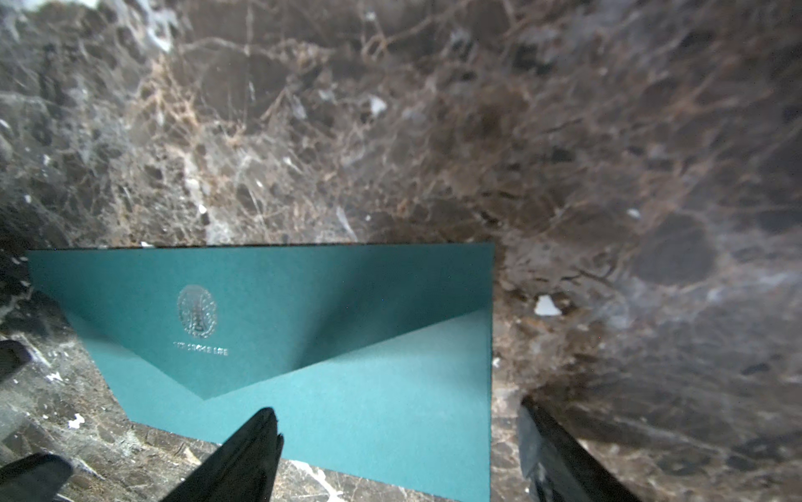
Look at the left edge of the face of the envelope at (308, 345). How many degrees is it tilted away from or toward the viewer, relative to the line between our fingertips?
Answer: away by 14 degrees
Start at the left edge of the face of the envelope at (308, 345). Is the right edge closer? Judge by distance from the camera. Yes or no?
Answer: yes
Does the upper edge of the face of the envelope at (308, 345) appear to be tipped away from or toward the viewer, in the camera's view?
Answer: toward
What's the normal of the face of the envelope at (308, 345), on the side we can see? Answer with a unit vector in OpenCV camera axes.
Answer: x=-0.24, y=0.37, z=-0.89
